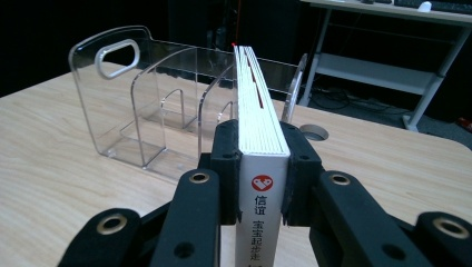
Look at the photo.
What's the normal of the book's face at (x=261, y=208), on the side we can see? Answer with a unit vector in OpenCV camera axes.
x=0.01, y=0.46, z=-0.89
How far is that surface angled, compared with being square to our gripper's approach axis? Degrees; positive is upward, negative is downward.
-9
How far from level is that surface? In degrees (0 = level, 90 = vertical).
82°
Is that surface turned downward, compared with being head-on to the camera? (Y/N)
Y
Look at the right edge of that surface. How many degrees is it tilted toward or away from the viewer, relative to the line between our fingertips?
0°
